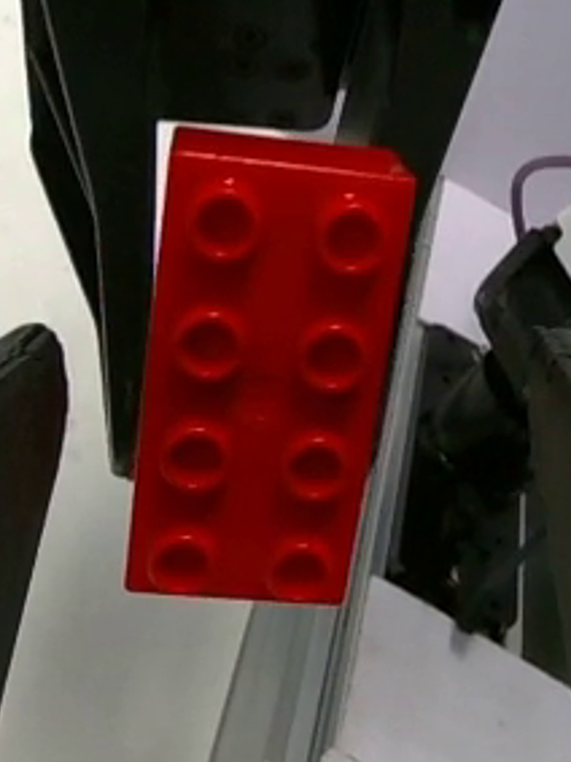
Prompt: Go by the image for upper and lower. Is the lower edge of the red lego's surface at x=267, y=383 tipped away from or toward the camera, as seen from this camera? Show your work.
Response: Normal (right, down, forward): (0.03, 0.37, -0.93)
Result: away

